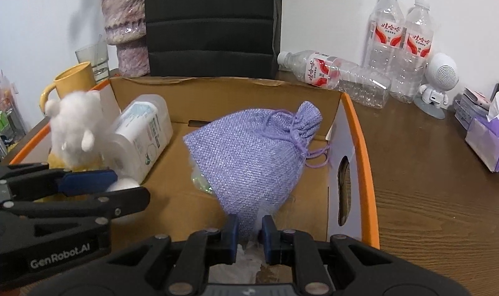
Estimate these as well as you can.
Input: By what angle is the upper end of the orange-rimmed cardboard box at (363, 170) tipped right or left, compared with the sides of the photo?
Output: 9° left
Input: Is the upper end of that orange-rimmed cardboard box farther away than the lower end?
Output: Yes
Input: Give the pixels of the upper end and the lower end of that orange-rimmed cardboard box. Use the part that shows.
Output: (346, 92) and (372, 250)
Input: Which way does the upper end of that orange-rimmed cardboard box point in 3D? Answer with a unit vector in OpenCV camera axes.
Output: (0.24, -0.61, 0.75)
